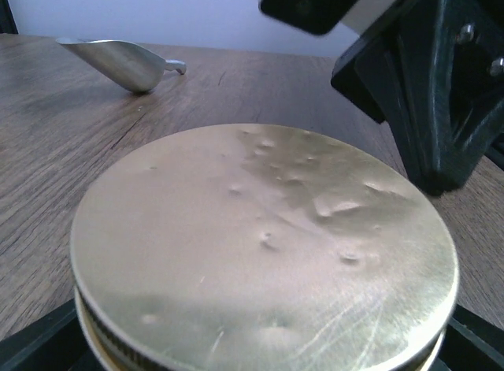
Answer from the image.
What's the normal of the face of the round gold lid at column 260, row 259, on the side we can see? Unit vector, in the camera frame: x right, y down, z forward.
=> (0.05, -0.80, -0.59)
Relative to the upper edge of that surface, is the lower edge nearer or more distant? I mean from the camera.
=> Nearer.
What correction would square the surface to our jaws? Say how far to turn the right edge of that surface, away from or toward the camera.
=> Turn it toward the camera by 4 degrees.
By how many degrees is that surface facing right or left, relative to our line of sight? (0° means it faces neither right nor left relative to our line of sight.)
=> Right by 5 degrees.
